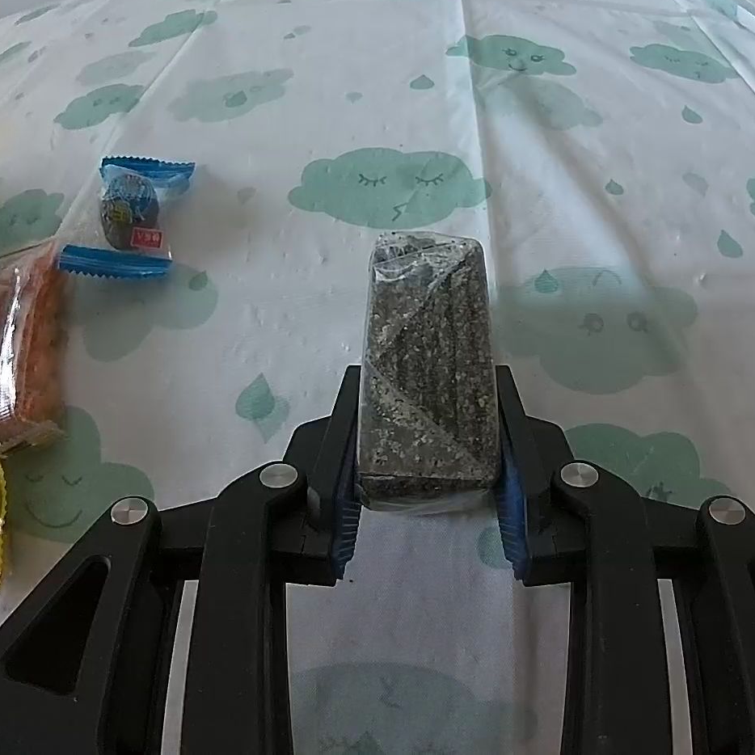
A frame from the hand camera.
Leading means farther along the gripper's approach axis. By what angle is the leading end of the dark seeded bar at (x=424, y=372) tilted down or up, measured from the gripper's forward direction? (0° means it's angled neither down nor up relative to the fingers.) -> Up by 36°
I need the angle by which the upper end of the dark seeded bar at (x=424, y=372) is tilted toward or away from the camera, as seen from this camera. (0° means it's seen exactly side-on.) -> Away from the camera by 27°
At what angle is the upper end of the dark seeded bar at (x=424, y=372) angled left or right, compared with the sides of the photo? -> Right by 2°
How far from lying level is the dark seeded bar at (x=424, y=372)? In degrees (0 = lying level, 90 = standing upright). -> 1°
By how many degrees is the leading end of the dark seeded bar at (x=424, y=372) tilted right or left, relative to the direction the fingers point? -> Right by 2°
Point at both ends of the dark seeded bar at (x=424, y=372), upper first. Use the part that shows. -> (x=429, y=233) and (x=418, y=511)
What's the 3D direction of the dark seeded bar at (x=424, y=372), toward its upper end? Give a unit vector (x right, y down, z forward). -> [0.08, -0.91, 0.41]
